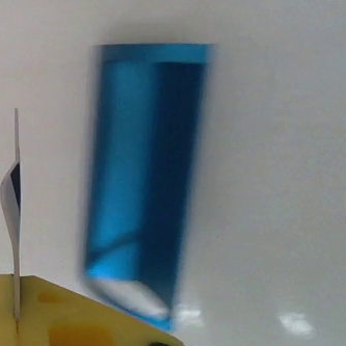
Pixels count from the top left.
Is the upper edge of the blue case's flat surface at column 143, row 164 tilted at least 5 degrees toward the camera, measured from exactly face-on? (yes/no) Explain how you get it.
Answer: Normal (right, down, forward): (0.03, 0.26, -0.97)
Result: Yes
